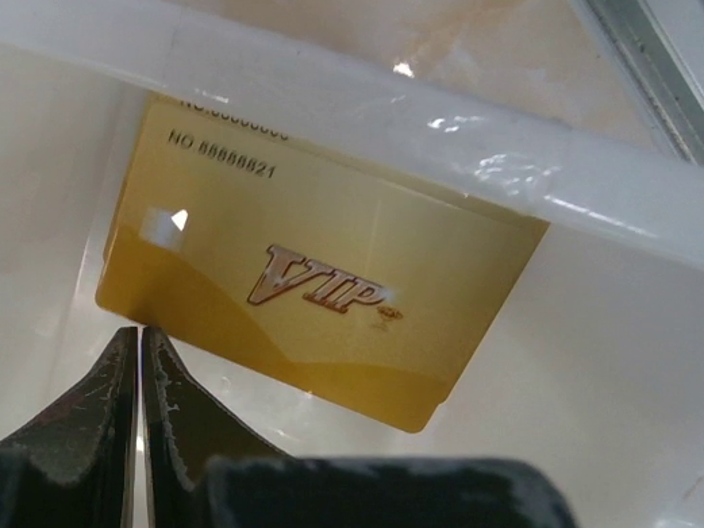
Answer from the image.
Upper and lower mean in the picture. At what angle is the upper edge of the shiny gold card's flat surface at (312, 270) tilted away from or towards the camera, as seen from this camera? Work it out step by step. Normal (right, down, forward): (0.05, 0.34, -0.94)
Result: Towards by 21 degrees.
